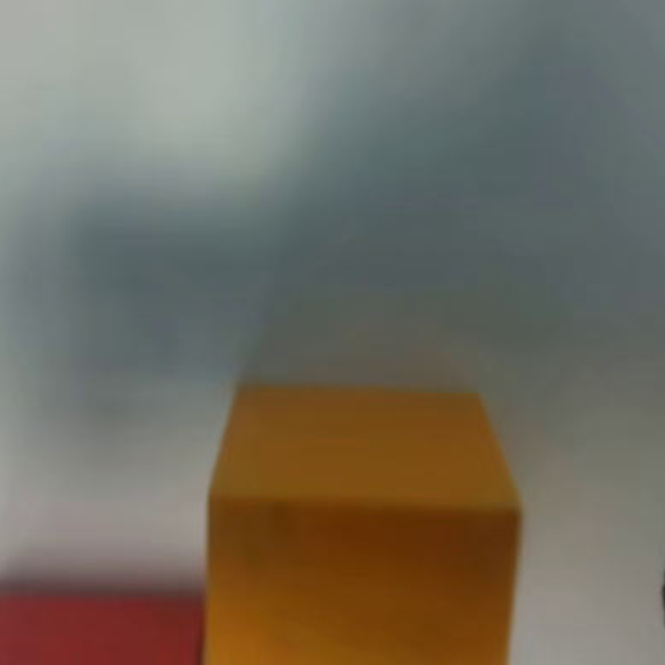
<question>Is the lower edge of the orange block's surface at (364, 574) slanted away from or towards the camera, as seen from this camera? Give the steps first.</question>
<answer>Normal (right, down, forward): (-0.02, 0.22, -0.97)
Result: Away from the camera</answer>
